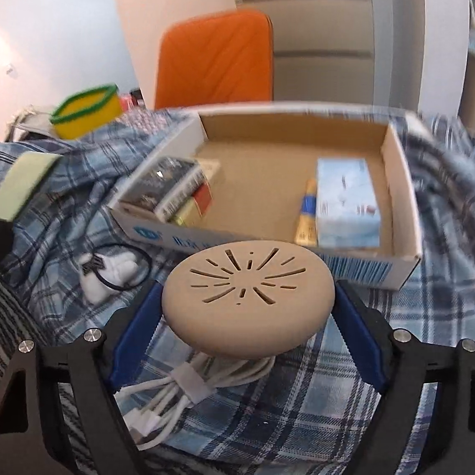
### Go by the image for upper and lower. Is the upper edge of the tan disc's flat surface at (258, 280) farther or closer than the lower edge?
farther

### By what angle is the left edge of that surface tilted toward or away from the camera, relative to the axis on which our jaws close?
away by 4°

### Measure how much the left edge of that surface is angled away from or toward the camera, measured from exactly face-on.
away by 3°

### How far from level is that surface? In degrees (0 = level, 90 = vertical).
20°

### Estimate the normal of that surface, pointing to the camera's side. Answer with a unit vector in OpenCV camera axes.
(-0.08, -0.85, -0.52)

